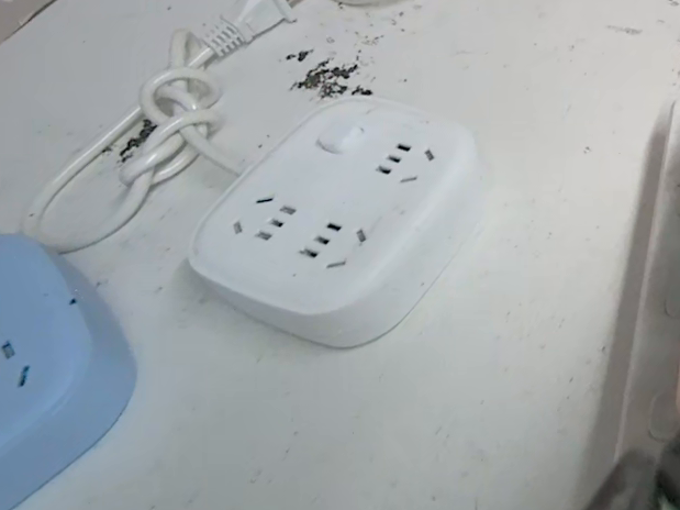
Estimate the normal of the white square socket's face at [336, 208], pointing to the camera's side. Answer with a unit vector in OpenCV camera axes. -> x=-0.45, y=-0.54, z=-0.71
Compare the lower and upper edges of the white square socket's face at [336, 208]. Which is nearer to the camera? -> The lower edge
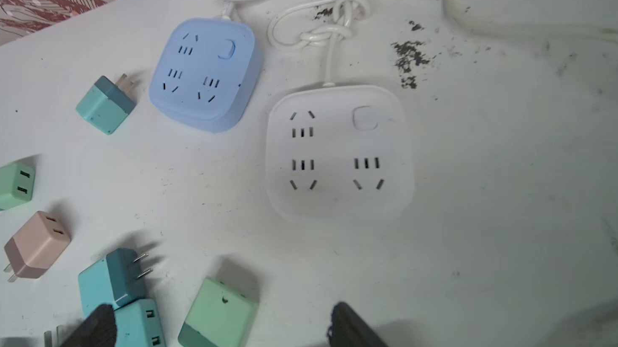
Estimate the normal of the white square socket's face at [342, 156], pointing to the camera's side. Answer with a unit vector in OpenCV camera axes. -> x=-0.05, y=-0.33, z=-0.94
